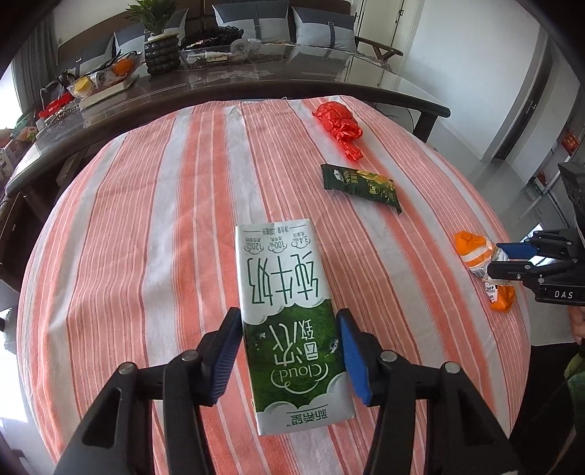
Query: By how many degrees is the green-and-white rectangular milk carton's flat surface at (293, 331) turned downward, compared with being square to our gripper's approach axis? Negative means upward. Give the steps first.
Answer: Normal (right, down, forward): x=0.08, y=-0.51, z=-0.86
Fingers: x=-0.03, y=-0.20, z=0.98
Result: -42
